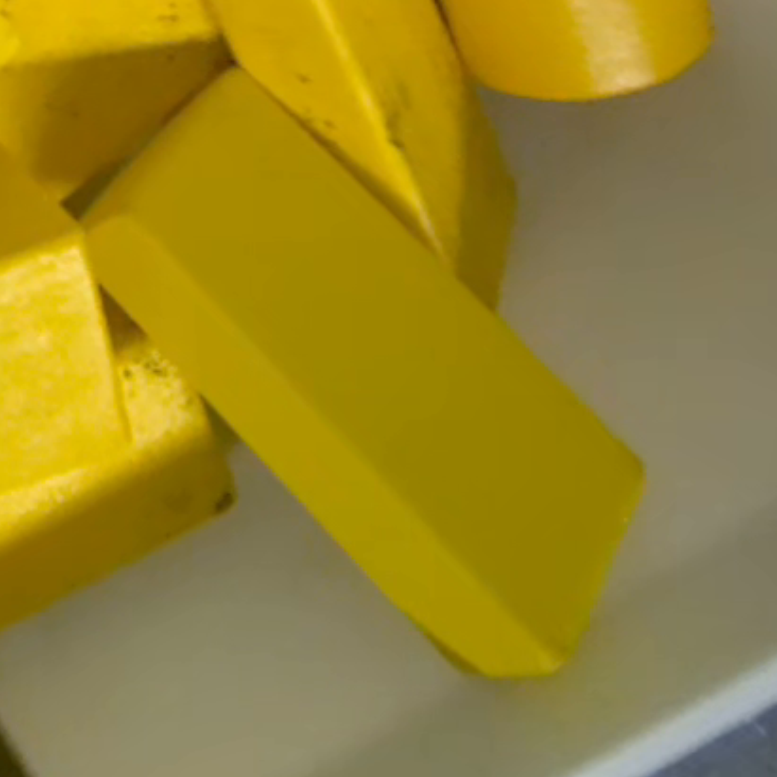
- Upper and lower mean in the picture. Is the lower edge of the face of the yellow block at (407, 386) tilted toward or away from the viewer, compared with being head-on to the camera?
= toward the viewer
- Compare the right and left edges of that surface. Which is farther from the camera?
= the right edge
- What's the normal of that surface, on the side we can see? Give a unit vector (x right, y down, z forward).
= (0.57, -0.21, -0.79)
